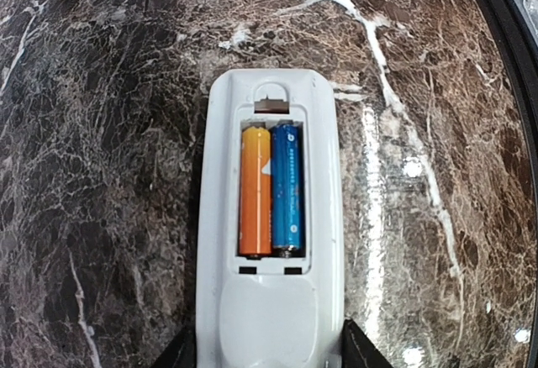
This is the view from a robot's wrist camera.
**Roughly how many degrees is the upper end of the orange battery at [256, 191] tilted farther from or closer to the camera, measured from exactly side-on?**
farther by 14°

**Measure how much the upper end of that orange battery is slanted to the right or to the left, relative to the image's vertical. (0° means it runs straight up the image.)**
0°

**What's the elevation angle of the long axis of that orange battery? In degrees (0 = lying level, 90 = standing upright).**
3°

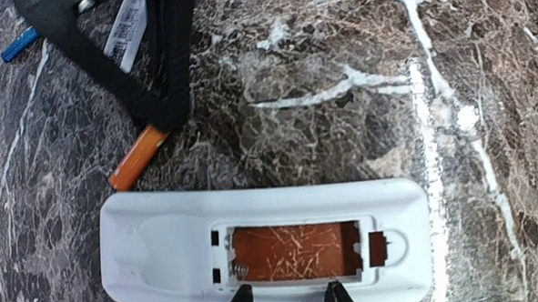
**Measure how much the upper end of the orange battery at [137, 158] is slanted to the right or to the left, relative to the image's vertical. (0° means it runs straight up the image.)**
right by 36°

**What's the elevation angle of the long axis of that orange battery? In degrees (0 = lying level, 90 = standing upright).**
1°

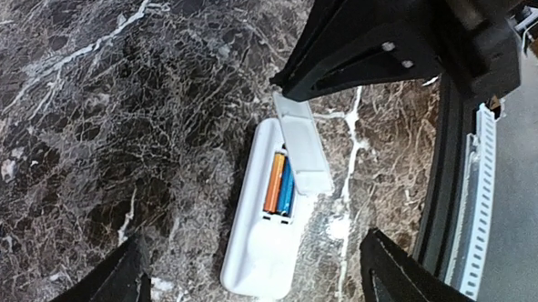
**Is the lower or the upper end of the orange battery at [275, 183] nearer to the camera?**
lower

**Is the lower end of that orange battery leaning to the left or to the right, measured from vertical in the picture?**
left

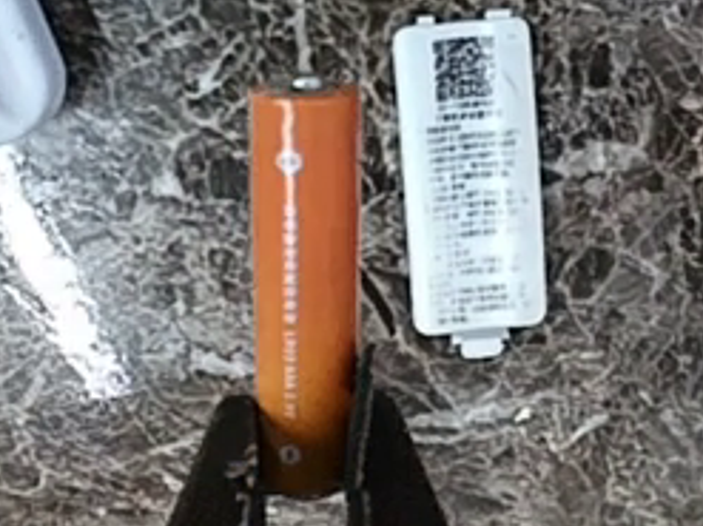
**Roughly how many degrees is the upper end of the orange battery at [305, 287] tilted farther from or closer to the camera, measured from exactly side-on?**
closer by 21°

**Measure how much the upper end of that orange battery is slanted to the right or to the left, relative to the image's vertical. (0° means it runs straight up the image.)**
right by 1°

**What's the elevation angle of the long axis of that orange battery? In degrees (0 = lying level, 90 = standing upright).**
3°

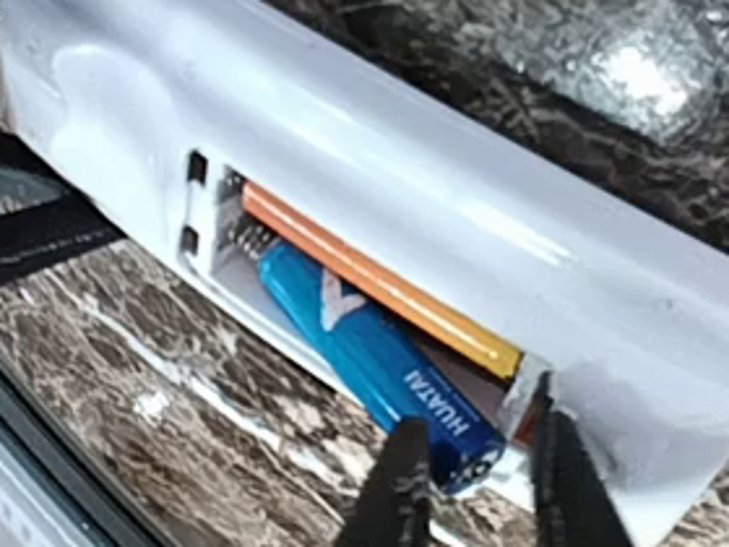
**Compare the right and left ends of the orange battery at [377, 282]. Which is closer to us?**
right

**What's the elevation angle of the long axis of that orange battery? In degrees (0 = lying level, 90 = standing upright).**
1°

